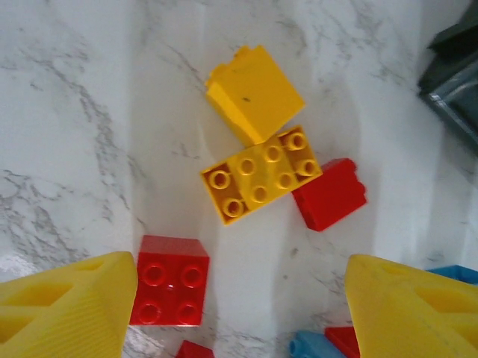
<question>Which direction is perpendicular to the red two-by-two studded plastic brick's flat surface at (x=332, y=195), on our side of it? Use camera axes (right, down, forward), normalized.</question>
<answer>x=0.25, y=0.02, z=-0.97</answer>
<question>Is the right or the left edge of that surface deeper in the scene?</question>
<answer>The right edge</answer>
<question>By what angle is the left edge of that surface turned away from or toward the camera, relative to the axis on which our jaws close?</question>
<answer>15 degrees toward the camera</answer>
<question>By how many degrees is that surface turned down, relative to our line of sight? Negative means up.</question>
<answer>5</answer>
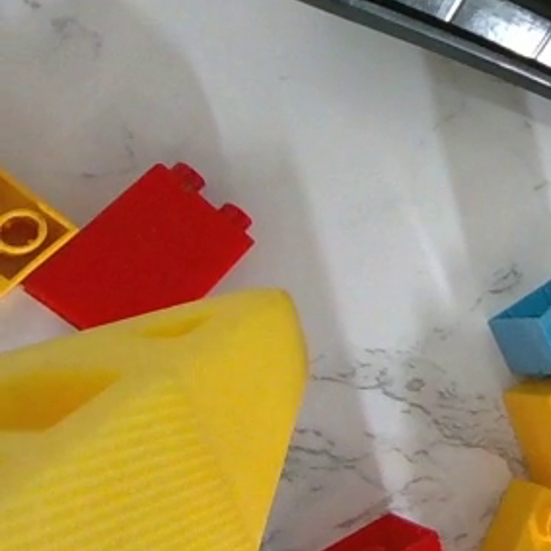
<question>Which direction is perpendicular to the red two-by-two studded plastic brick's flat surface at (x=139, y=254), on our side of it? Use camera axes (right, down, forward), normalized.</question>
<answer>x=0.25, y=-0.05, z=-0.97</answer>
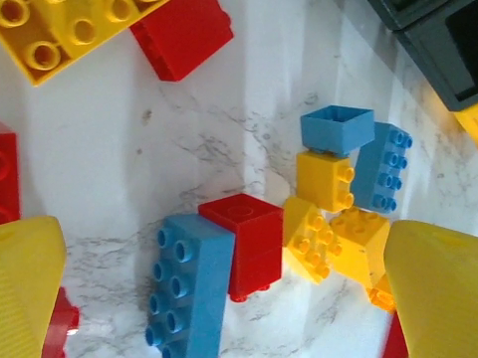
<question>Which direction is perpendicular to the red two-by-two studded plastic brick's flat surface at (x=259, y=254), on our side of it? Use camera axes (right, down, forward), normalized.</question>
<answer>x=0.66, y=0.22, z=-0.72</answer>
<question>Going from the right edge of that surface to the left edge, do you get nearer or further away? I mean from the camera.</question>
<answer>Nearer</answer>
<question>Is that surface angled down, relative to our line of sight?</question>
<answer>Yes</answer>
